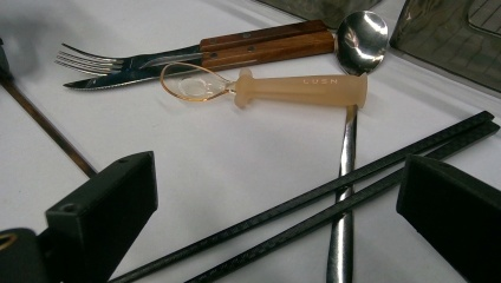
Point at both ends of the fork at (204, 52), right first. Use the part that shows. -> (332, 34) and (60, 73)
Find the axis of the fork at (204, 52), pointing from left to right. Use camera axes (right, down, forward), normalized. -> [0.99, -0.10, -0.11]
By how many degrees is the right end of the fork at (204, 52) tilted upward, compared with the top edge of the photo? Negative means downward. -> 8
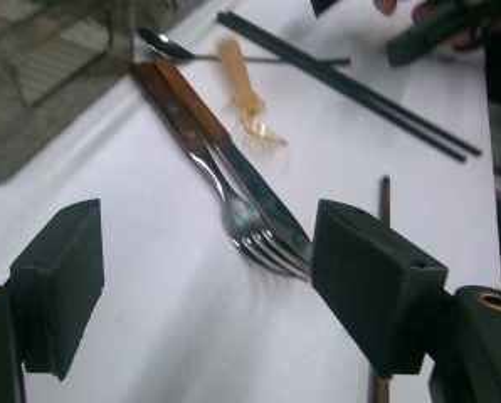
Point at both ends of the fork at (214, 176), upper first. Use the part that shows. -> (137, 62) and (291, 290)
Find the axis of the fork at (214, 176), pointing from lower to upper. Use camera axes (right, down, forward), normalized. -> [-0.53, -0.76, 0.38]
